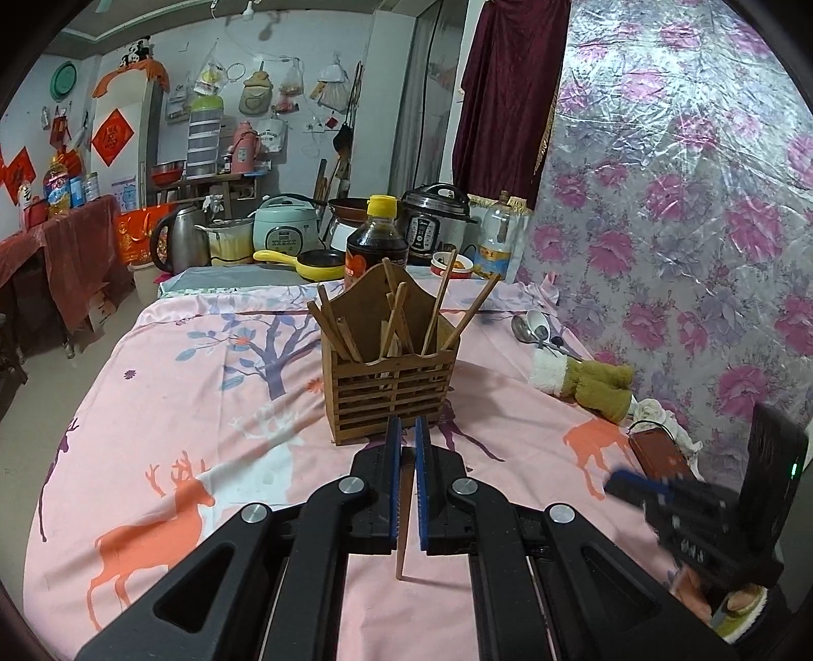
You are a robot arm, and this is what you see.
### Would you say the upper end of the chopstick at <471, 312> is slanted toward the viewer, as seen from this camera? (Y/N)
Y

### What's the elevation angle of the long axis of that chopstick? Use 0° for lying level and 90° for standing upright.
71 degrees.

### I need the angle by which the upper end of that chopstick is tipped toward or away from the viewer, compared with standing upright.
Toward the viewer by 4 degrees.

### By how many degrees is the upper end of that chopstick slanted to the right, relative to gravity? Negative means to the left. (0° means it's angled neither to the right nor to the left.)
19

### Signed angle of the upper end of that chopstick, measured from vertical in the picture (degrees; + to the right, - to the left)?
35

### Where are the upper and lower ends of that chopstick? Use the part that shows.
<498, 273> and <443, 351>

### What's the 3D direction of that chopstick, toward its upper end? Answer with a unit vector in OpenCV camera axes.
x=0.41, y=-0.70, z=-0.59

